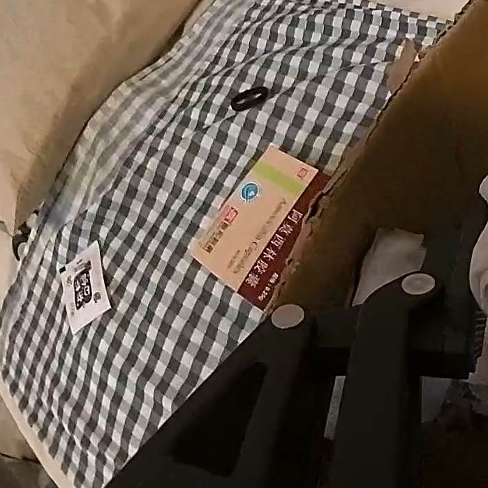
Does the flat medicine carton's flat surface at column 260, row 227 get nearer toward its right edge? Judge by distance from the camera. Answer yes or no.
yes

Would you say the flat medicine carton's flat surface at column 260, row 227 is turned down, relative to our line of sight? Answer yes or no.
no

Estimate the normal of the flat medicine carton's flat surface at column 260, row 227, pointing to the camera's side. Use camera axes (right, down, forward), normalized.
(-0.41, -0.43, -0.80)

